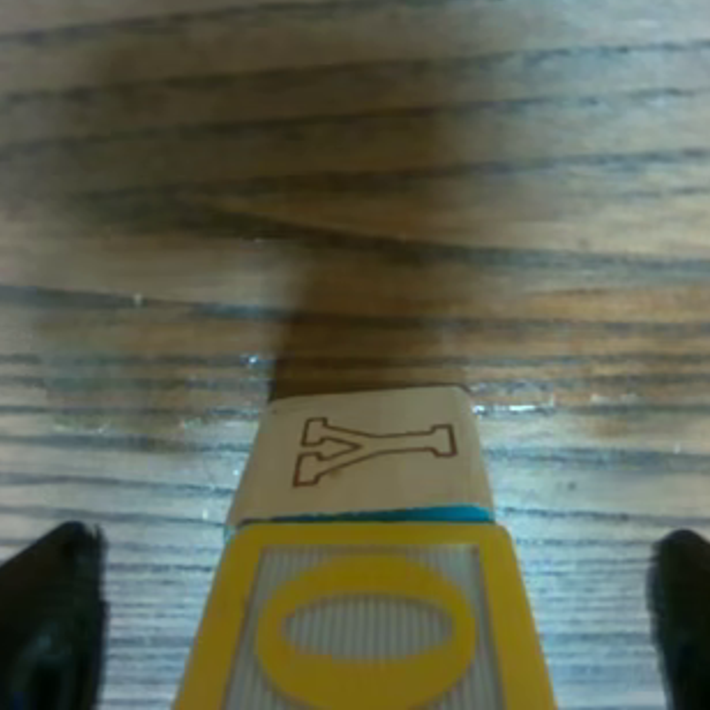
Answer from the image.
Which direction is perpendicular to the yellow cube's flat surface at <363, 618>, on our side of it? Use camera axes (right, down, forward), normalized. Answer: (-0.06, -0.90, -0.44)
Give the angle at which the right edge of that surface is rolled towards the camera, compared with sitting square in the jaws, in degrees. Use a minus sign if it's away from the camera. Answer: 2
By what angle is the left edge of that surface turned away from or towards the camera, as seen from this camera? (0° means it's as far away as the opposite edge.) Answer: 5 degrees away from the camera
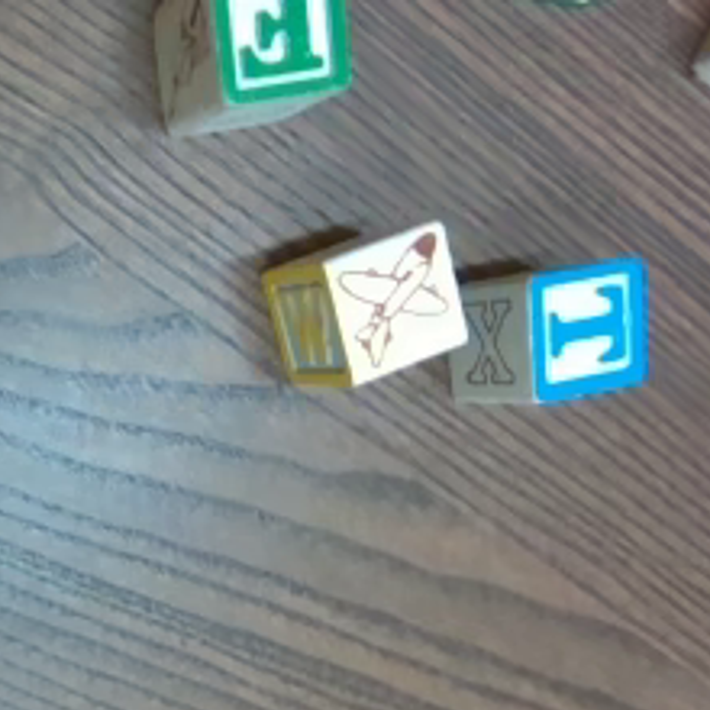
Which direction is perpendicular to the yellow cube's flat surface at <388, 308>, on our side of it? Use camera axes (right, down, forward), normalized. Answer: (0.48, 0.01, -0.88)
